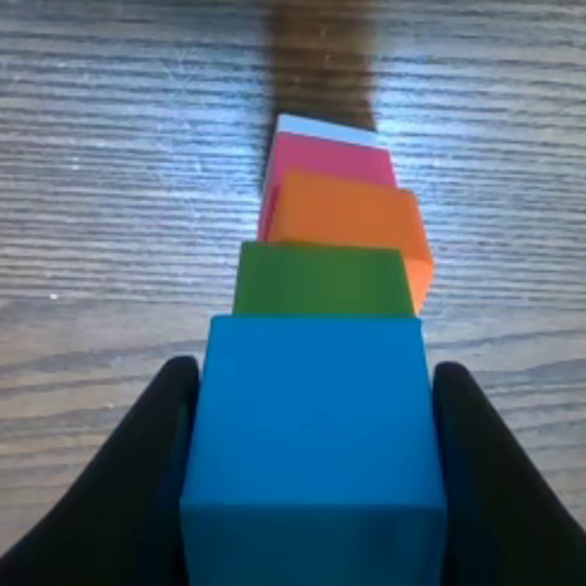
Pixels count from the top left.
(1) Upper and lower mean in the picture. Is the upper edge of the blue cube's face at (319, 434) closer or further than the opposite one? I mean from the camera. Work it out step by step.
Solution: Normal (right, down, forward): [0.04, -0.69, -0.73]
Result: further
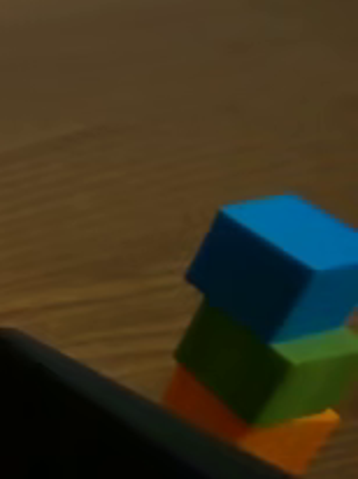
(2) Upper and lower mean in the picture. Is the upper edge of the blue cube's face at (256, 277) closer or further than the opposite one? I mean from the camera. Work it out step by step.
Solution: Normal (right, down, forward): [-0.62, 0.19, -0.76]
Result: closer
